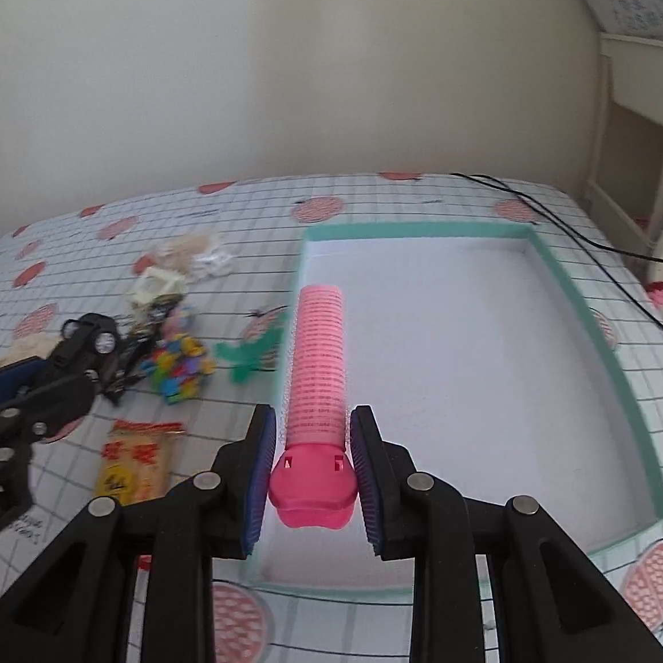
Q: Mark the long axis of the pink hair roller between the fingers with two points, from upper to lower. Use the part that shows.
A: (x=319, y=285) and (x=312, y=529)
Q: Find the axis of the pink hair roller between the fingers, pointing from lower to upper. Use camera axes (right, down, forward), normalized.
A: x=-0.01, y=-0.73, z=0.69
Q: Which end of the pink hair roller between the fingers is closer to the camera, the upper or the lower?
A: The lower end.
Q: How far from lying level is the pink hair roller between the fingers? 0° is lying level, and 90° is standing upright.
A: 1°.
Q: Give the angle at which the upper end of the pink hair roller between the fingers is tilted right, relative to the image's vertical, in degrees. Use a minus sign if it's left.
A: 2
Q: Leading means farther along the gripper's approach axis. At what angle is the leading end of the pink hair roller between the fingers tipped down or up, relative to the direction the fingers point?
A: Up by 30°.
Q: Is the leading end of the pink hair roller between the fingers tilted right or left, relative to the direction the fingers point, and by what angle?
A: Right by 2°.
